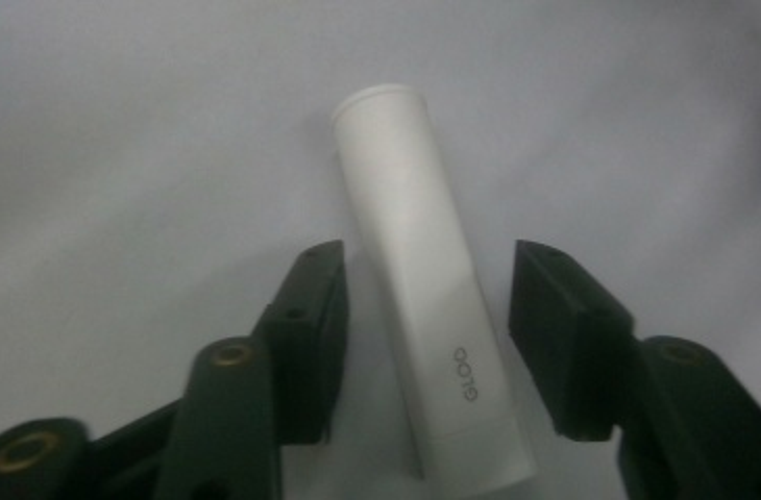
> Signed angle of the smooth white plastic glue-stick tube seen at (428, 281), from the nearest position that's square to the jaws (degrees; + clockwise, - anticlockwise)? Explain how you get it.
Ends: upper (376, 87); lower (485, 492)
Axis, lower to upper (right, down, forward): [-0.23, -0.94, 0.25]
Fingers: [0.01, -0.30, 0.95]
Result: -16
